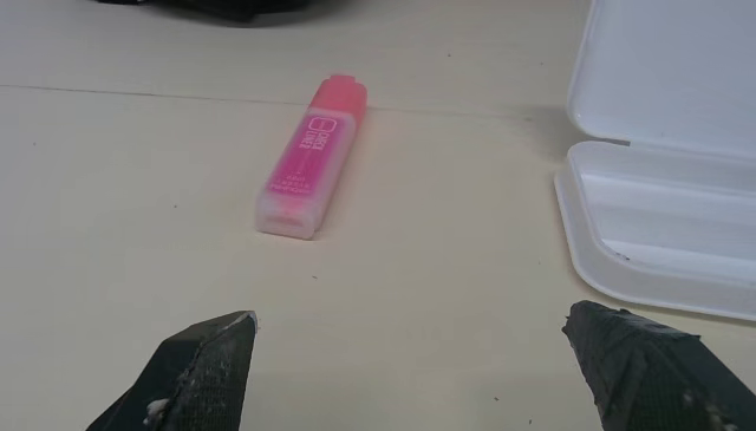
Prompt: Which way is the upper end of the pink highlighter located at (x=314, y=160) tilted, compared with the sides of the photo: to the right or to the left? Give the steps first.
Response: Ends: upper (x=353, y=77); lower (x=277, y=238)
Result: to the right

